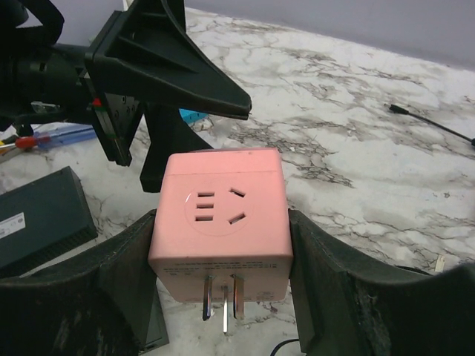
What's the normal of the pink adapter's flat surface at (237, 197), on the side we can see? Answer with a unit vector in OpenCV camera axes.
(-0.05, -0.64, -0.76)
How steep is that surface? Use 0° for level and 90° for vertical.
2°.
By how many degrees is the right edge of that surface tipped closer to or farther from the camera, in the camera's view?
Closer by 3°.
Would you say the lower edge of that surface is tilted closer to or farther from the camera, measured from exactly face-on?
Closer.
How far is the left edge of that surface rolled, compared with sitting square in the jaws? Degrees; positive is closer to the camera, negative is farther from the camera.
-1
